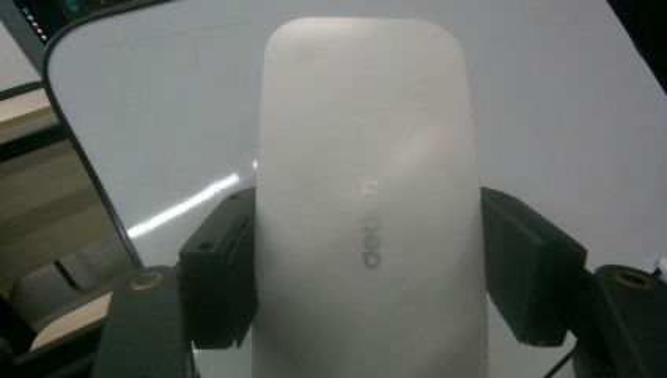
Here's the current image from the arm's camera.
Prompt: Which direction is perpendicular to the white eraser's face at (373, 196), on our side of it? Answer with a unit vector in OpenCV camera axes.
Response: (0.02, -0.19, -0.98)

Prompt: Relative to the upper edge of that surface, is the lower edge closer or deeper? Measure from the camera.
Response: Closer

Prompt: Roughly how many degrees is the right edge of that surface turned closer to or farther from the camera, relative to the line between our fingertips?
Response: 1 degree farther

